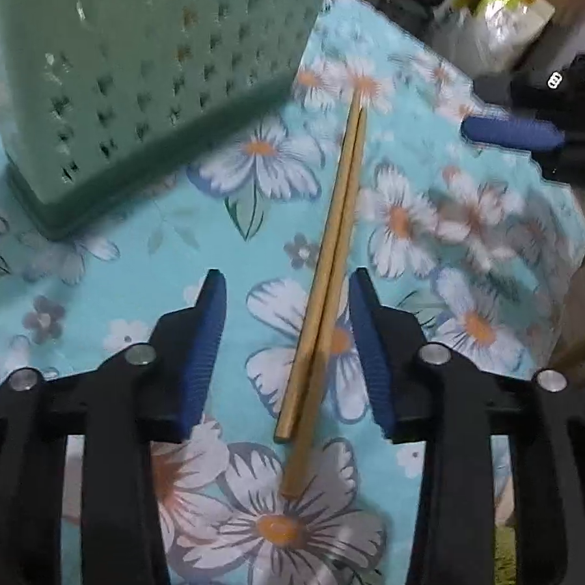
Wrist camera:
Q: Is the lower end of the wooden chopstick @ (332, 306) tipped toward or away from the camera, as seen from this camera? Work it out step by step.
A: Ends: lower (289, 498); upper (364, 108)
Axis, upper to lower (right, down, forward): x=-0.22, y=0.84, z=-0.50
Result: Toward.
